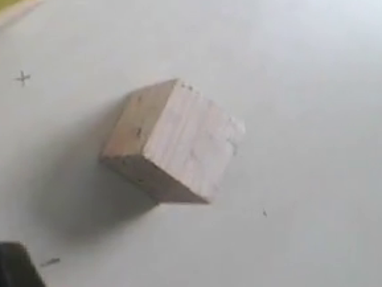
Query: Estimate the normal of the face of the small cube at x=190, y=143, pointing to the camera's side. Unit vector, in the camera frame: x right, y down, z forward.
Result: [0.56, -0.09, -0.82]
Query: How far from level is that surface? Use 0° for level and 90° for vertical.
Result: 0°
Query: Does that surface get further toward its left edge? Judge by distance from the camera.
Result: no
